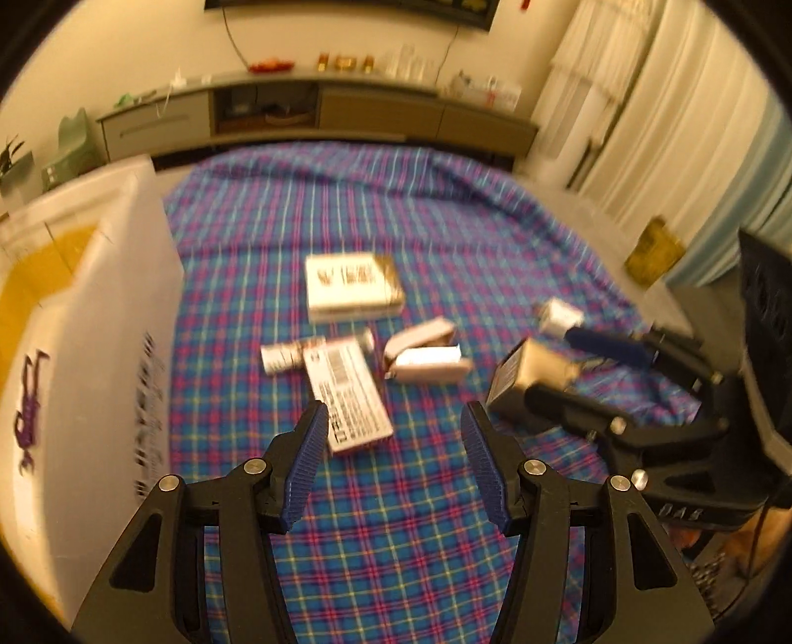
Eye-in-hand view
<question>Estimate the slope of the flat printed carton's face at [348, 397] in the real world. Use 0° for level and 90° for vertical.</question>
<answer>1°</answer>
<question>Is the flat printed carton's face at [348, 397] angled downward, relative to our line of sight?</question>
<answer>No</answer>
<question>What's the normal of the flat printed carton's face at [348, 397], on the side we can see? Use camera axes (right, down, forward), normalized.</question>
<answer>(0.18, -0.59, -0.79)</answer>
